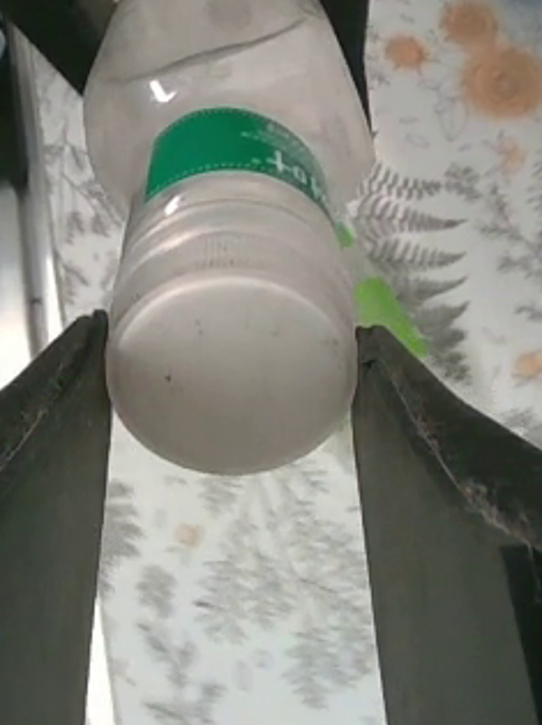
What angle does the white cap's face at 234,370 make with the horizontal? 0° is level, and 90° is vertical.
48 deg.

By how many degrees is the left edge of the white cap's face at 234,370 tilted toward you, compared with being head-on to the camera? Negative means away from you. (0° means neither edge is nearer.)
0

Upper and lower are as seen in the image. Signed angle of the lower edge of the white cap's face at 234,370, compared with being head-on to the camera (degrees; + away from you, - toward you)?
33

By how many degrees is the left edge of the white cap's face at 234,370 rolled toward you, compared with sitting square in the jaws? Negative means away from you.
1

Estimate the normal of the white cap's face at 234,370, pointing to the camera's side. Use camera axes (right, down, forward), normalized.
[0.04, 0.54, -0.84]

